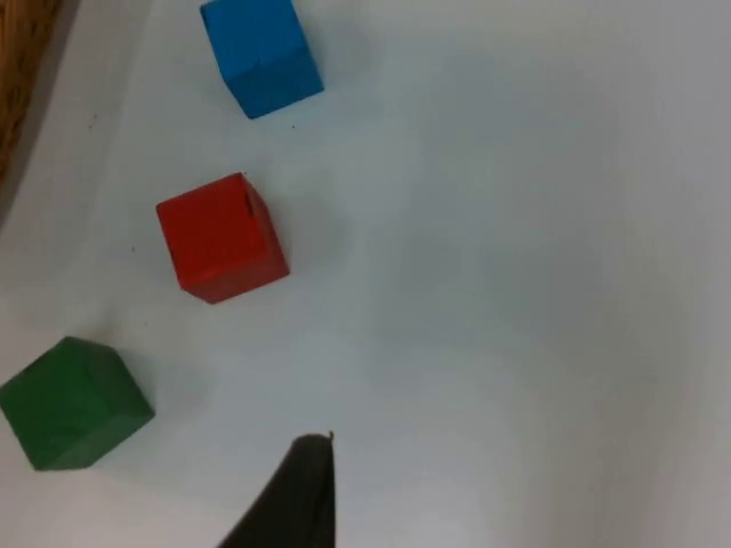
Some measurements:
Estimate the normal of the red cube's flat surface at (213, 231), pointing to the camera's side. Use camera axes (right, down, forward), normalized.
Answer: [-0.14, -0.23, -0.96]
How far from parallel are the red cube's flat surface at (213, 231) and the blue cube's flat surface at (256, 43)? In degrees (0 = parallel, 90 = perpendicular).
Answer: 1 degree
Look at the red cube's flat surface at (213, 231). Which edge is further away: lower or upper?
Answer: upper
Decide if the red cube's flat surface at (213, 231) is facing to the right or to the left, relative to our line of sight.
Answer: left
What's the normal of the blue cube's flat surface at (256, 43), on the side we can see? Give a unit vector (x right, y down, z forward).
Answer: [-0.12, -0.23, -0.96]
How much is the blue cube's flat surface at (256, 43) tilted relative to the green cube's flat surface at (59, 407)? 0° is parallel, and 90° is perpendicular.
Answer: 1 degree
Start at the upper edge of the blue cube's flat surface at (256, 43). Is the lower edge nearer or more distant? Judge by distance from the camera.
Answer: nearer
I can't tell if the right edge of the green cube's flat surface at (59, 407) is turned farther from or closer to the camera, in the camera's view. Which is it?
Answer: closer
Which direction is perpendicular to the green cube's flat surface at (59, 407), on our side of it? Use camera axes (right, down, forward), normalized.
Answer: [-0.13, -0.22, -0.97]
